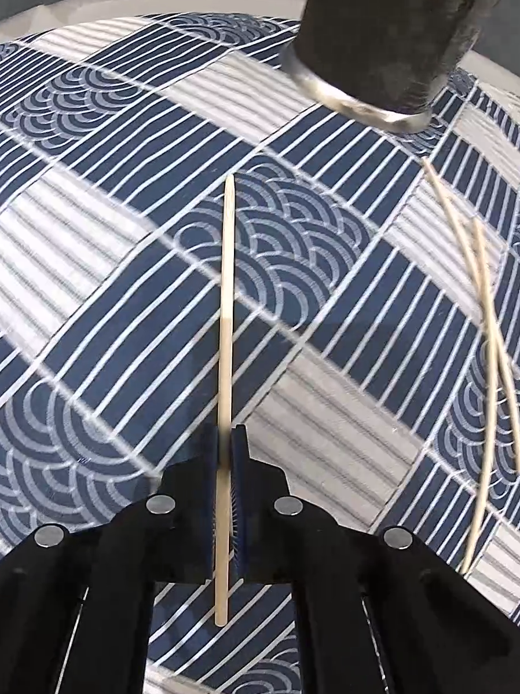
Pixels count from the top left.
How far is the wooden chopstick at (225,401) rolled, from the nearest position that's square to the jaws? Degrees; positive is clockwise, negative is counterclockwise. 1
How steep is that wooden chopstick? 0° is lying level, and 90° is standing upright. 0°
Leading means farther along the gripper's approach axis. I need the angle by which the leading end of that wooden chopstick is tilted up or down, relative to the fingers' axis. Up by 61°
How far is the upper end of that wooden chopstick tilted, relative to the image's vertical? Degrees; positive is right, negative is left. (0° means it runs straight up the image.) 1
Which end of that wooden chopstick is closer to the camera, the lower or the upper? The lower end
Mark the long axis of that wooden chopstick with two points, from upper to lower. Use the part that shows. (228,174) and (220,626)
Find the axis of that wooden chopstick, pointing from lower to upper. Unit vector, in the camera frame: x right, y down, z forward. [-0.01, -0.97, 0.24]
